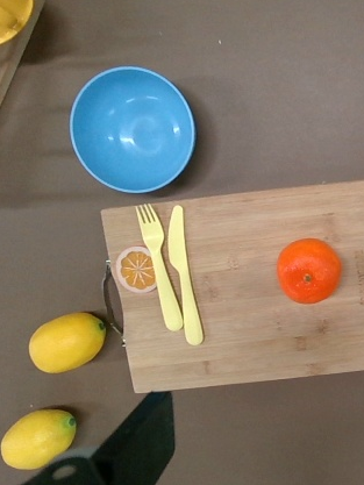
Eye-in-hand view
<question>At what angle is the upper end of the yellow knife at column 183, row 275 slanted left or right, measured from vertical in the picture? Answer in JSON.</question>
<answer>{"direction": "left", "degrees": 11}</answer>
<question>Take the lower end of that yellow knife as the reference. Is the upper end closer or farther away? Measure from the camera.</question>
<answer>Closer</answer>
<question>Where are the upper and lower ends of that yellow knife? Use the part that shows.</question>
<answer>column 170, row 206 and column 196, row 345</answer>
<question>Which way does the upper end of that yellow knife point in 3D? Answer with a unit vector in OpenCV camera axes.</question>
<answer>[-0.18, -0.98, -0.10]</answer>
